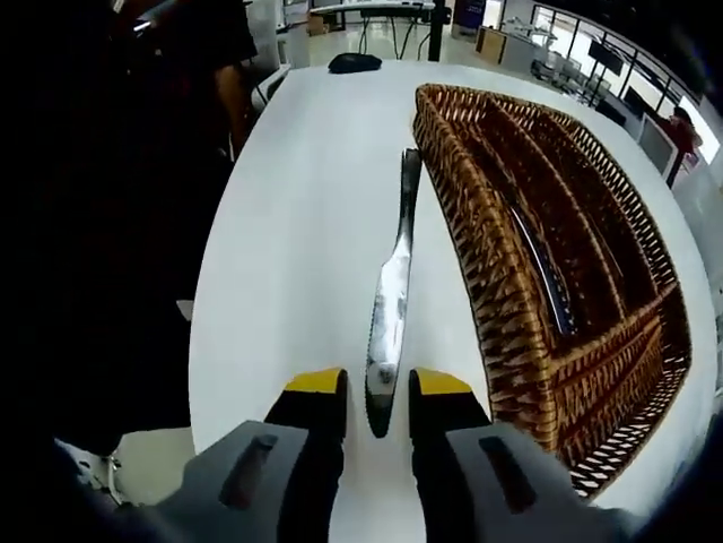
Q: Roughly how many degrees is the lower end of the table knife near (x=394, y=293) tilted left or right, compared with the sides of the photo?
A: 8° left
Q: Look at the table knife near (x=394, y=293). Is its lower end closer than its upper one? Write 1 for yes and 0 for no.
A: 1
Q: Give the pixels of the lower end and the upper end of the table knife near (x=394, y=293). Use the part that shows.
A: (x=370, y=436) and (x=413, y=148)
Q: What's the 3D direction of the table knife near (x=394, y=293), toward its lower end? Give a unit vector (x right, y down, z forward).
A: x=-0.19, y=0.89, z=-0.41
